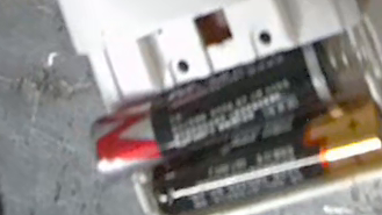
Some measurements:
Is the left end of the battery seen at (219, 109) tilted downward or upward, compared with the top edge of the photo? down
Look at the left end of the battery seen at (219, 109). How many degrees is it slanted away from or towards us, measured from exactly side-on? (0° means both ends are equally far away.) 18 degrees away
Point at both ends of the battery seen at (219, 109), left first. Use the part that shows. (95, 154) and (336, 66)
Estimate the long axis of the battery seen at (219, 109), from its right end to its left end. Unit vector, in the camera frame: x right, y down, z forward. (-0.90, 0.27, 0.33)
